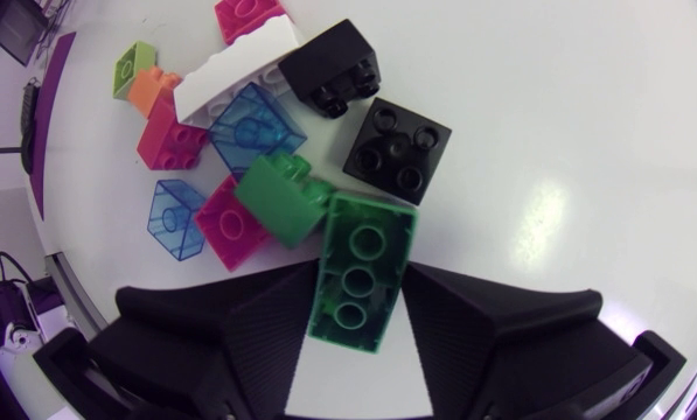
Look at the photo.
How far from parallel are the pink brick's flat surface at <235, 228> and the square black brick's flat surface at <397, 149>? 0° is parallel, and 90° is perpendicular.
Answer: 5 degrees.
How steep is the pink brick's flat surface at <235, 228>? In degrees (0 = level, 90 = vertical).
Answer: 3 degrees.
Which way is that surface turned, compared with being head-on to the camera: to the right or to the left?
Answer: Left.
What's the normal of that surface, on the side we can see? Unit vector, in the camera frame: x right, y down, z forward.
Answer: x=-0.14, y=0.11, z=-0.98
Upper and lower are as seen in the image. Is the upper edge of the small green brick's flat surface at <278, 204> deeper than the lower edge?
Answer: No.
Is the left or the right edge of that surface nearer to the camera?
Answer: Right.
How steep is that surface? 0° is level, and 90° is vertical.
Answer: 4 degrees.
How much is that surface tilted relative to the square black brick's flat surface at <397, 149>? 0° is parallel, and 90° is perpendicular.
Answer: 3 degrees.
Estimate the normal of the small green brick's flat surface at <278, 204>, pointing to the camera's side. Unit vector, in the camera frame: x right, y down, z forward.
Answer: x=-0.11, y=0.16, z=-0.98
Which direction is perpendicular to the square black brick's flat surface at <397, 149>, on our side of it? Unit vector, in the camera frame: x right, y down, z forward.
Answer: x=-0.16, y=0.19, z=-0.97
